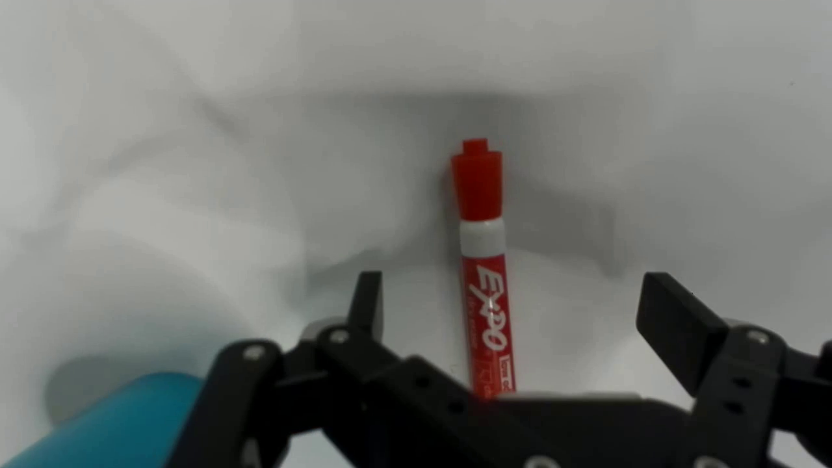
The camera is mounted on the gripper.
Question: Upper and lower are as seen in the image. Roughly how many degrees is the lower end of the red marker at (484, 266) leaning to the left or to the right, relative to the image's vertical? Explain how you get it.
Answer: Ends: lower (493, 398); upper (476, 139)
Result: 4 deg to the right

